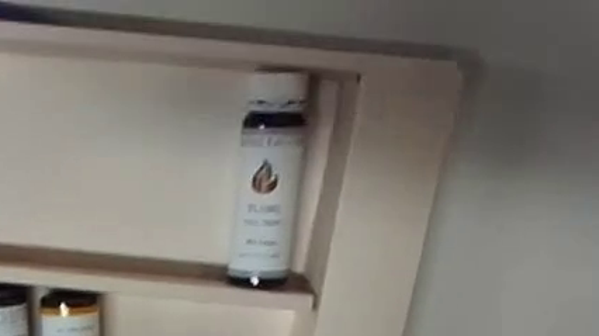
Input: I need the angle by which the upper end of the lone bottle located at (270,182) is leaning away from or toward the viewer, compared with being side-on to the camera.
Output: Away from the viewer by 1°.
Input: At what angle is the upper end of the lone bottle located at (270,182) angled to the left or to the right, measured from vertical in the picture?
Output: To the right by 6°.
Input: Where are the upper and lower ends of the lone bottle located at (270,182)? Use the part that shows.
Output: (282,71) and (259,286)
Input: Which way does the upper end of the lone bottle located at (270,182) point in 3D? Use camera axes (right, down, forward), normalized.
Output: x=0.07, y=-1.00, z=0.04
